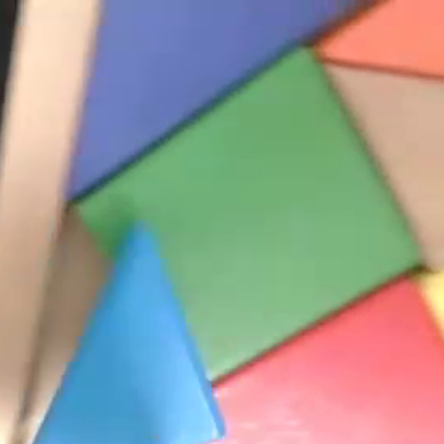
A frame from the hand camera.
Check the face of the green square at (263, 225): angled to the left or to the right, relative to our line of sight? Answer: right
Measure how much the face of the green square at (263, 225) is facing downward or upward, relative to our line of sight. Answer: down by 13°
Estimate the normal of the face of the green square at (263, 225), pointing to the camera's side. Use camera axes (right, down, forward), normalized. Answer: x=0.25, y=0.21, z=-0.95
